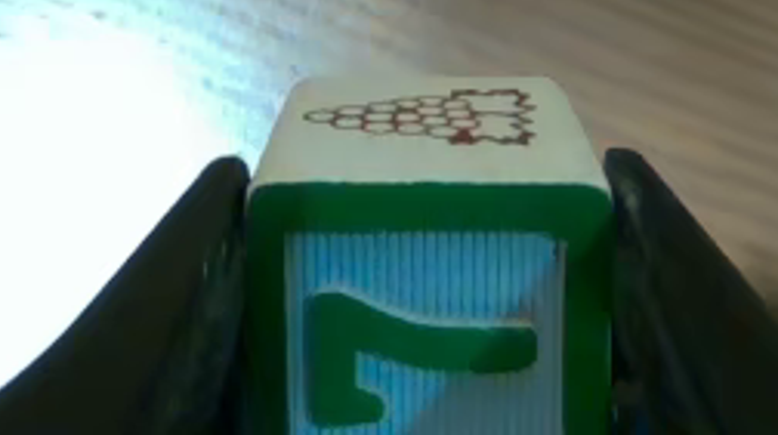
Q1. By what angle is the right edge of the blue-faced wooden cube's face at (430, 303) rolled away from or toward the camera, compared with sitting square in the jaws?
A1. 2° away

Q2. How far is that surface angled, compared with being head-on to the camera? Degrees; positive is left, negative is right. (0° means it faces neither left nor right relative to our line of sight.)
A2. -3

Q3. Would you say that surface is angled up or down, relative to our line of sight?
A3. down

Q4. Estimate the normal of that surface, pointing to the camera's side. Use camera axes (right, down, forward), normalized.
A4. x=0.01, y=0.34, z=-0.94

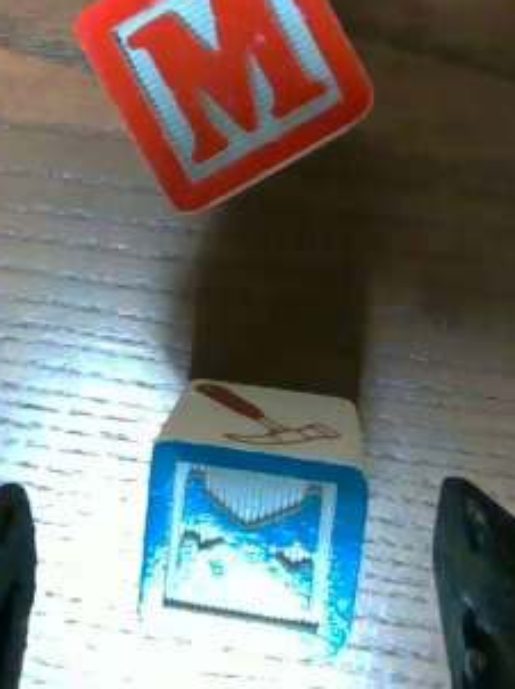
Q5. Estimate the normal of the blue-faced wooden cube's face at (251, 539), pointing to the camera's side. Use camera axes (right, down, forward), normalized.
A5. x=-0.05, y=0.22, z=-0.97

